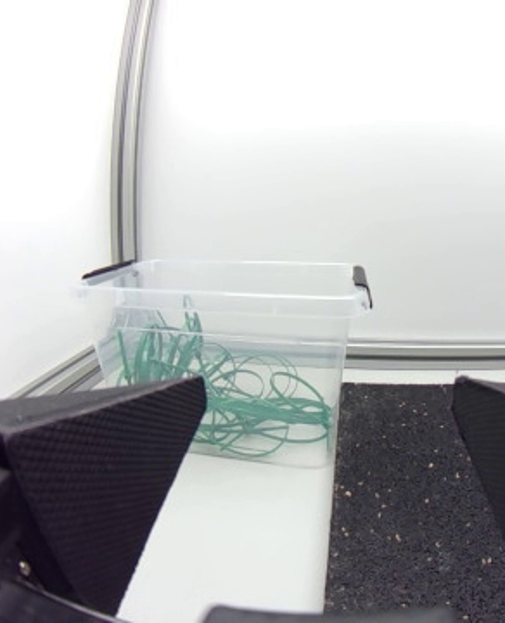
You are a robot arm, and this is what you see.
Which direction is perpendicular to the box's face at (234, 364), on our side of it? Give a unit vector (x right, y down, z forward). (-0.25, 0.40, -0.88)
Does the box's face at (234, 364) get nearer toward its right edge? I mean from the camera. yes
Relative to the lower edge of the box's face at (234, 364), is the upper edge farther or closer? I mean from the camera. closer
